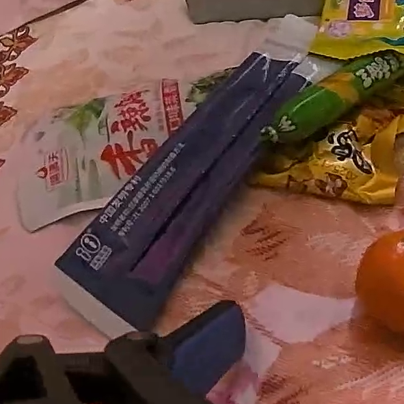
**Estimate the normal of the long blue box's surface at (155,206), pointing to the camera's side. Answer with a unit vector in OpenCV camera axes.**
[-0.09, -0.46, -0.88]

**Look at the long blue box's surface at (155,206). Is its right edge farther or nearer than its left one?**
Nearer.

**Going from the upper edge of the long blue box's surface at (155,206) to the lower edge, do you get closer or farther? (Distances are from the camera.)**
Closer.

